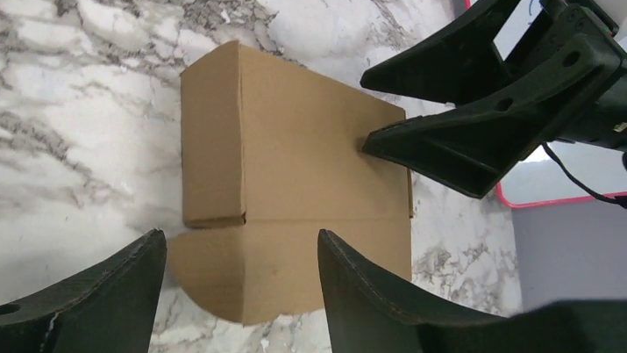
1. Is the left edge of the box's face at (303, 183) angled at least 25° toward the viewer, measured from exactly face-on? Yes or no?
yes
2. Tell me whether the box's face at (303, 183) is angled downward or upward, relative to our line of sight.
up
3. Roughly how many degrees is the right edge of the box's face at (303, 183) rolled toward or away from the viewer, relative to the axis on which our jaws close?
40° away
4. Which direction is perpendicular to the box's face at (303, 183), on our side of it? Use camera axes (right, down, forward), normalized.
[0.76, -0.13, -0.64]
